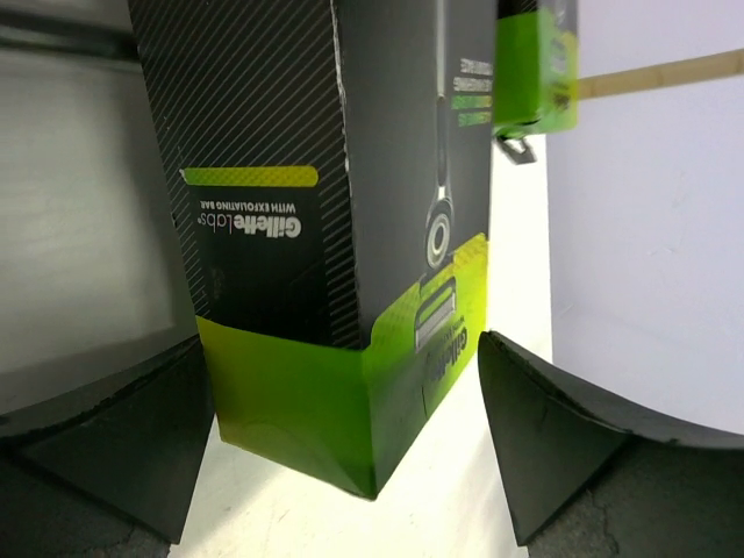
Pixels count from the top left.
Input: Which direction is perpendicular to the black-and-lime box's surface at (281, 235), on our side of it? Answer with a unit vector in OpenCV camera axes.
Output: x=-0.44, y=0.31, z=-0.85
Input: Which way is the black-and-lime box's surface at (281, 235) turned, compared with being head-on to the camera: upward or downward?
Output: downward
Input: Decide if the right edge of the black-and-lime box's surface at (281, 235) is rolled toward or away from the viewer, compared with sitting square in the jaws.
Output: toward the viewer
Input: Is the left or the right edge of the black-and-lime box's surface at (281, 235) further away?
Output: the left edge
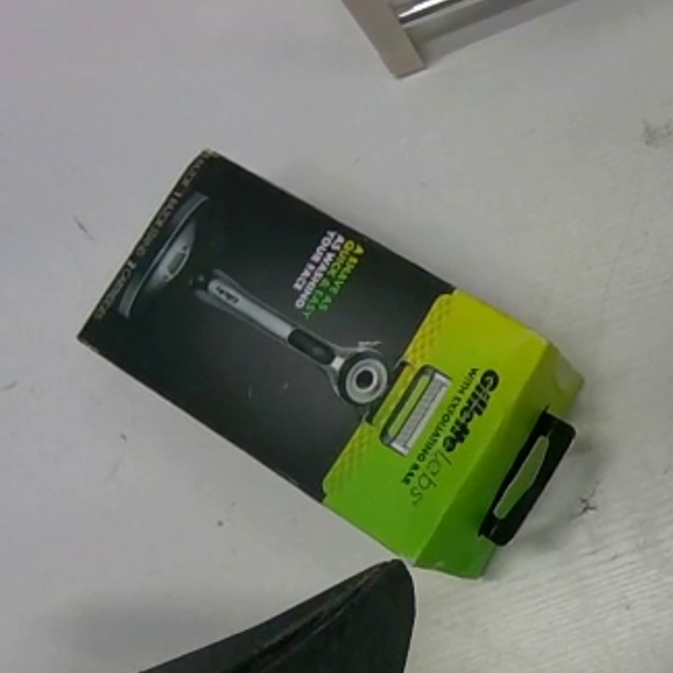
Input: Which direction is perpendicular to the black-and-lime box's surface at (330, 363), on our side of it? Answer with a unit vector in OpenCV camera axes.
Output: x=-0.49, y=-0.31, z=-0.82
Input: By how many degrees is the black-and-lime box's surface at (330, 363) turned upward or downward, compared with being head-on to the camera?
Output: 19 degrees upward
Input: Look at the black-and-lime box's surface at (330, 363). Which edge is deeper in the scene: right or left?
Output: the left edge
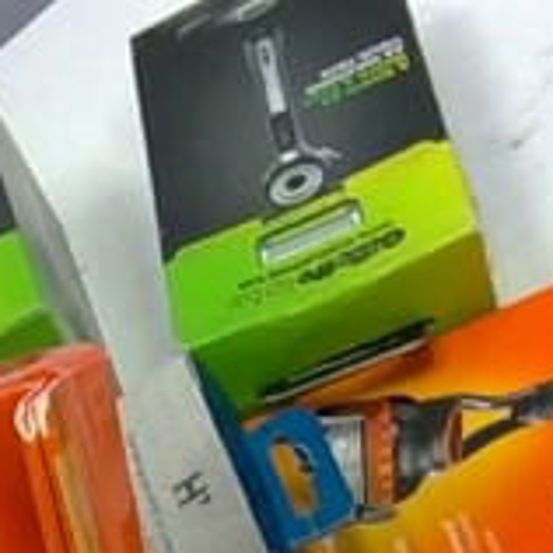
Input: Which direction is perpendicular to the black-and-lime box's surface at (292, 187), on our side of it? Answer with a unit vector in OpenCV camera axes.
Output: x=-0.32, y=-0.69, z=-0.65
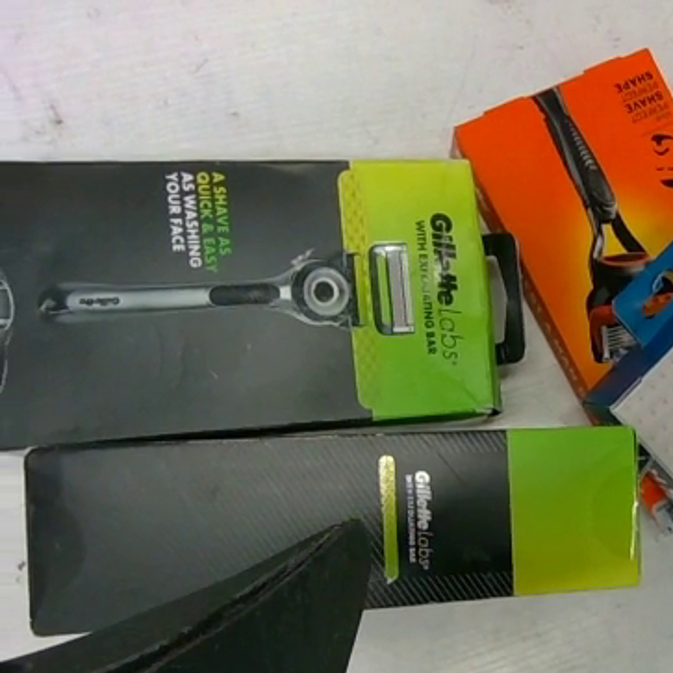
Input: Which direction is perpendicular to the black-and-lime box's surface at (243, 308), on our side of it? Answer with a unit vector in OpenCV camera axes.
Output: x=-0.08, y=-0.17, z=-0.98
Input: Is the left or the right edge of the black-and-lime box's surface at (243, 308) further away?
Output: the left edge
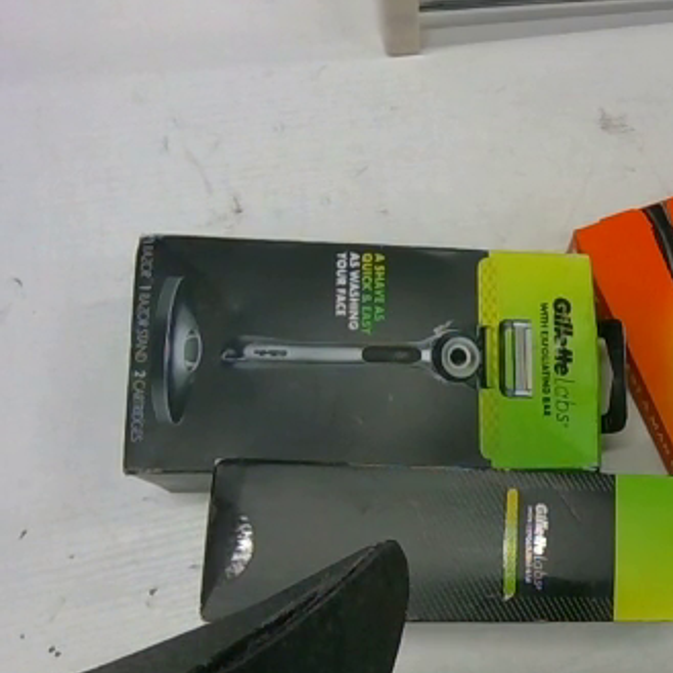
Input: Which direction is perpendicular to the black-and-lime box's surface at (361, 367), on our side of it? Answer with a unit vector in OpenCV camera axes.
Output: x=-0.11, y=-0.32, z=-0.94
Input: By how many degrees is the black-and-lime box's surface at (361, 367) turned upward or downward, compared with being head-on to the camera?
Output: 17 degrees upward
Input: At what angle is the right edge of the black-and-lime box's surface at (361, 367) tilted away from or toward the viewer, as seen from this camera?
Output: 5 degrees toward the viewer
